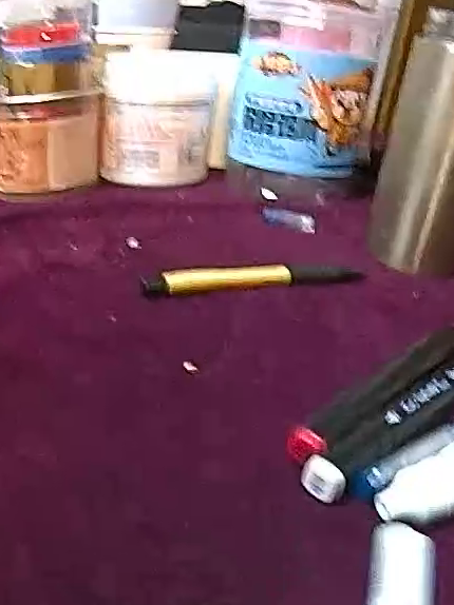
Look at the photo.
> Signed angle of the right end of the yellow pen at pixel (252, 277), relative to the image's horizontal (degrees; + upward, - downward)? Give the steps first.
Ends: right (363, 275); left (141, 287)
Result: 3
